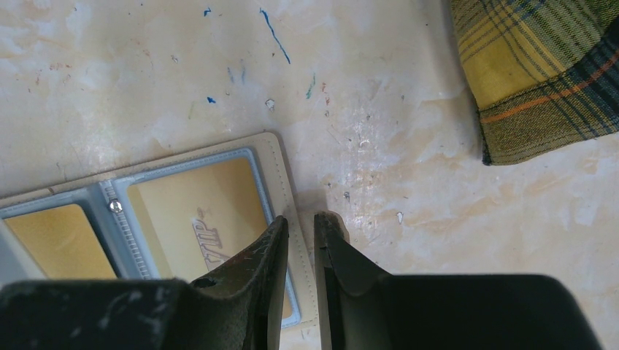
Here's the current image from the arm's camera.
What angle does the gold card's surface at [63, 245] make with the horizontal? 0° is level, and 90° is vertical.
3°.
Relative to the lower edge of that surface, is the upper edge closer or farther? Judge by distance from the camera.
Closer.
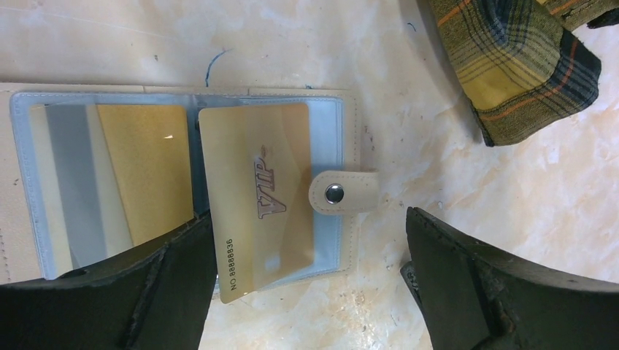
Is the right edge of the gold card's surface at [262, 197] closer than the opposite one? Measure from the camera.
No.
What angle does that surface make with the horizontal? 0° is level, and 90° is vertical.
22°.
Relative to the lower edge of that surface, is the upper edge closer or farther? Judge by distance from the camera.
Closer.
